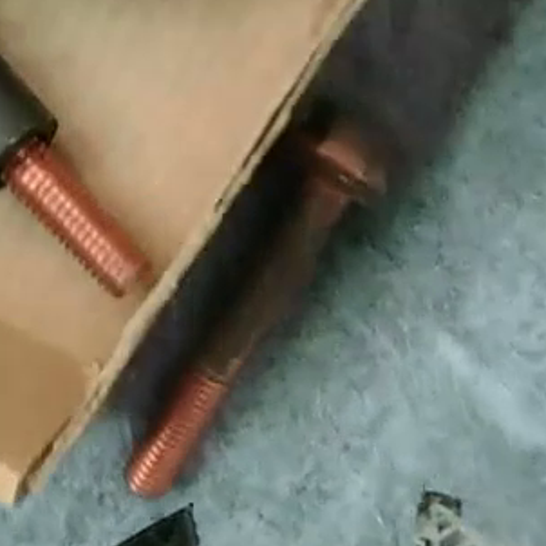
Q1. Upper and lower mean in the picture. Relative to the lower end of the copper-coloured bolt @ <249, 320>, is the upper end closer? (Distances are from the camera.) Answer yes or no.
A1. yes

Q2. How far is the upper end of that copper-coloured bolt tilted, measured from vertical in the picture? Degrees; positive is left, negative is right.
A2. -33

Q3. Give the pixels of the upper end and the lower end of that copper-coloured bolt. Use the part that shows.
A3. <371, 136> and <136, 493>

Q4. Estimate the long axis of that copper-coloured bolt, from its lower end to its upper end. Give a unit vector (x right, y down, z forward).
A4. [0.54, -0.82, -0.18]

